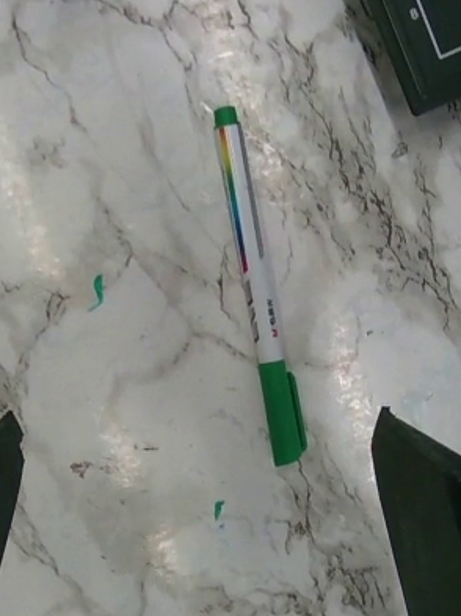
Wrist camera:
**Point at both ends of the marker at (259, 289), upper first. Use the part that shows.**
(221, 107) and (294, 463)

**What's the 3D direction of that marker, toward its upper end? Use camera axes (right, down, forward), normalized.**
[-0.20, -0.98, 0.08]

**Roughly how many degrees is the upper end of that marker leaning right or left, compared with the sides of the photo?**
11° left

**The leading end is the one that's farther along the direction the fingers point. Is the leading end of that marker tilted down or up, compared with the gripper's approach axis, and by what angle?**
40° up

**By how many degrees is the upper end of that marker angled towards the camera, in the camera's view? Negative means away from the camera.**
-6

